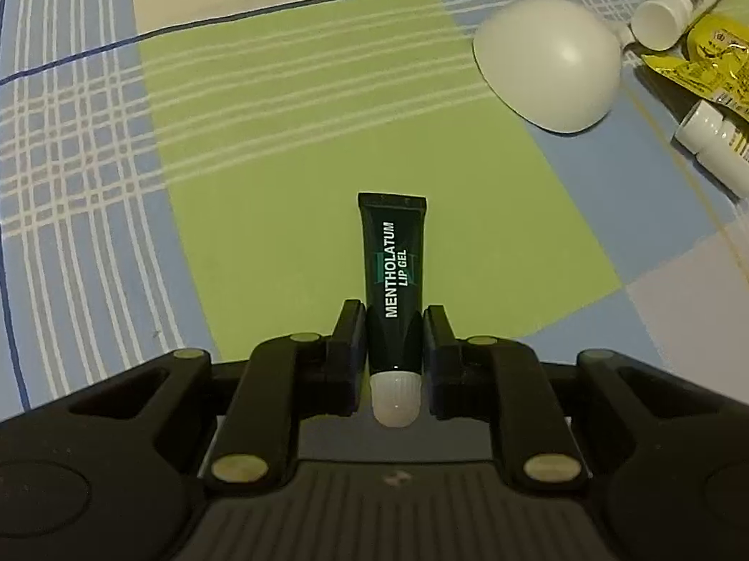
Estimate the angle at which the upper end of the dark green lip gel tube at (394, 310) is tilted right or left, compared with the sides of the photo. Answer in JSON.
{"direction": "left", "degrees": 1}
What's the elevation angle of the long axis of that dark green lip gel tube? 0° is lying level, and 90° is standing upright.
2°
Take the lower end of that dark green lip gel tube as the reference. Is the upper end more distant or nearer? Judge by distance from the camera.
more distant
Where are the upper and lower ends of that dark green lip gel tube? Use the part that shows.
(392, 191) and (396, 427)
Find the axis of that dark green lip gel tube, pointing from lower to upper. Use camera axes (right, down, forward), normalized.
[0.00, -0.97, 0.26]
